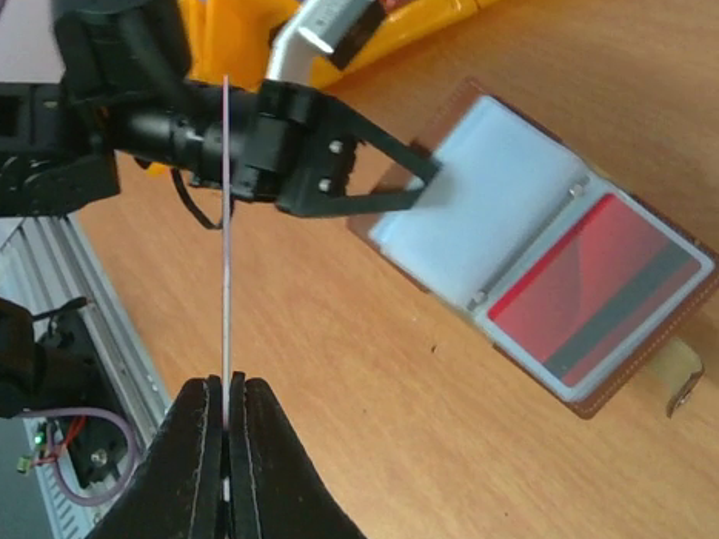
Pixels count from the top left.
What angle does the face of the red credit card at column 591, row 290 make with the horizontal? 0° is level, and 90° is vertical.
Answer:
13 degrees.
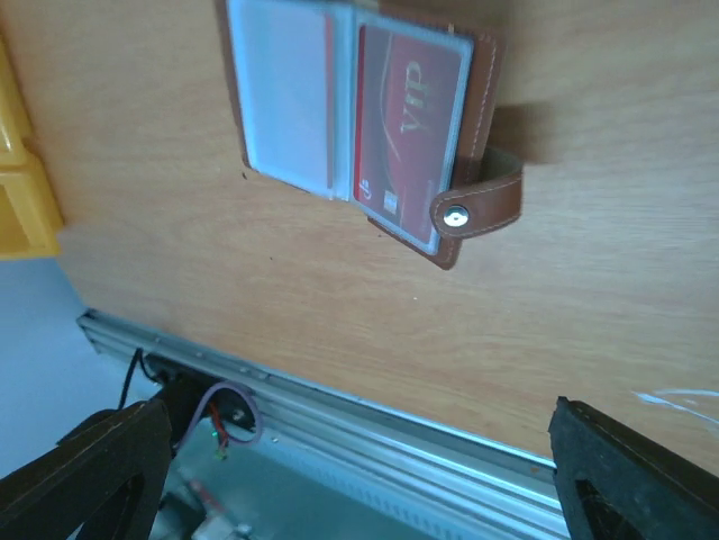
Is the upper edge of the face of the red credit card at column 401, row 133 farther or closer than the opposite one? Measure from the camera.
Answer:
Closer.
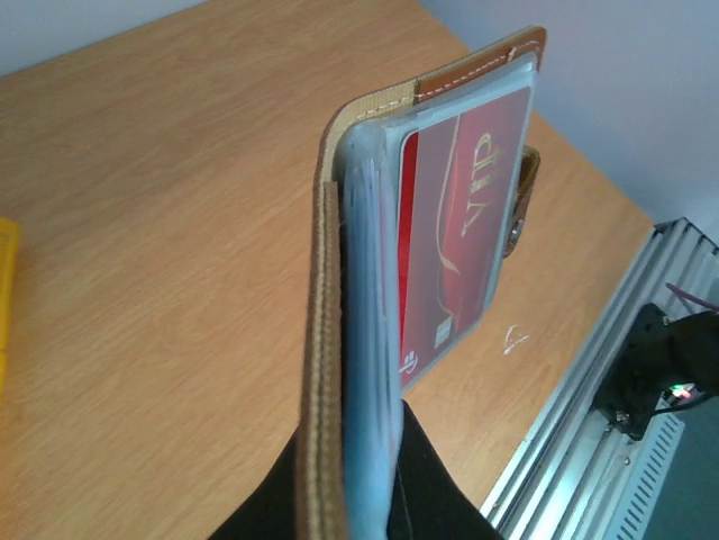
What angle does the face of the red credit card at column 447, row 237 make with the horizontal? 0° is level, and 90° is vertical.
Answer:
57 degrees.
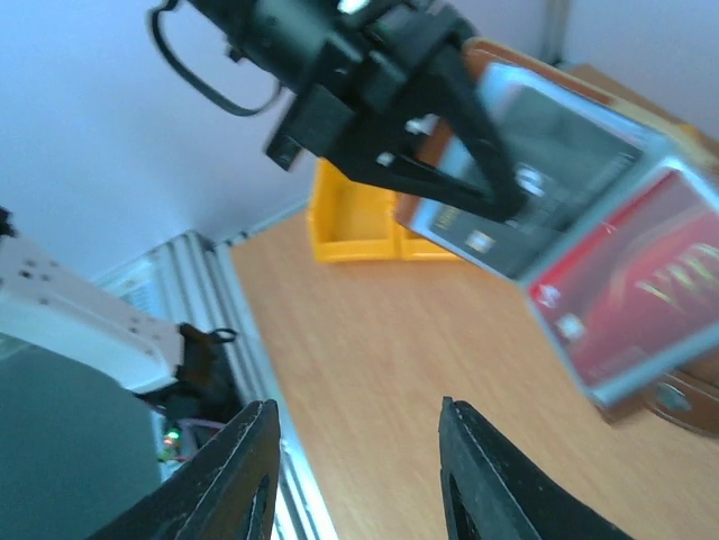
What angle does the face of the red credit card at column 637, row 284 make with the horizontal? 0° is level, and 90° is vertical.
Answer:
57 degrees.
